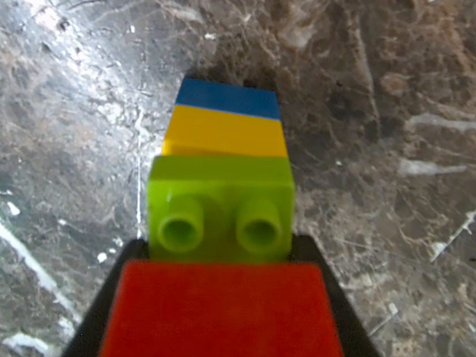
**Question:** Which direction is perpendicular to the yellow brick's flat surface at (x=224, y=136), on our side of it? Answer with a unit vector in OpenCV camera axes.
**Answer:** (0.14, -0.78, -0.61)

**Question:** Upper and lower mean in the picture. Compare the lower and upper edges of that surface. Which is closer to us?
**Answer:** lower

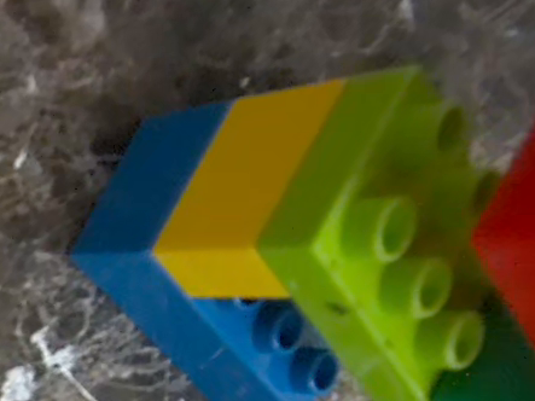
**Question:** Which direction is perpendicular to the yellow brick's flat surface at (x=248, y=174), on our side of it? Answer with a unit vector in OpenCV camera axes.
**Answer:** (-0.39, -0.59, -0.71)

